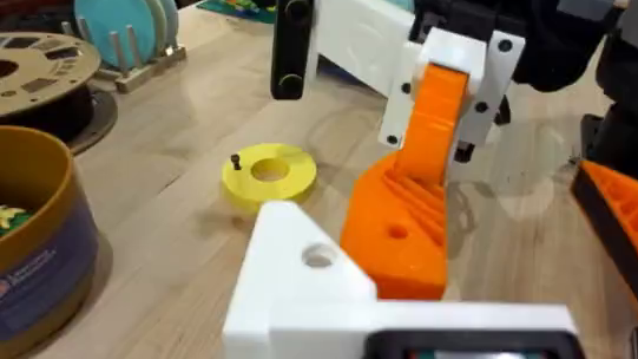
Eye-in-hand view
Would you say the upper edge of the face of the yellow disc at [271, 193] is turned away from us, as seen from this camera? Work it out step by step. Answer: Normal (right, down, forward): [0.01, -0.76, -0.65]
Result: yes
